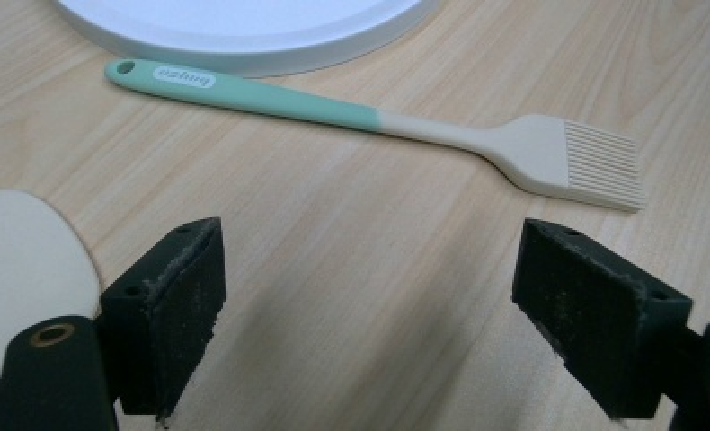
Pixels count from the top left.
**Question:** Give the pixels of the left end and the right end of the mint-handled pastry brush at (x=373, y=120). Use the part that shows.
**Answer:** (x=106, y=68) and (x=655, y=177)

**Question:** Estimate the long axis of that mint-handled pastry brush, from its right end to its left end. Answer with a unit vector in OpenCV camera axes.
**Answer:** [-0.98, -0.21, 0.02]

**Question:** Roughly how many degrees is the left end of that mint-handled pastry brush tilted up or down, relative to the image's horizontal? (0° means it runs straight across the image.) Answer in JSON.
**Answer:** {"direction": "up", "degrees": 11}

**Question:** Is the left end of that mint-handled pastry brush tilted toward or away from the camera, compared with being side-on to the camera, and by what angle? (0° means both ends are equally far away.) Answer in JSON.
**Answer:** {"direction": "away", "degrees": 2}

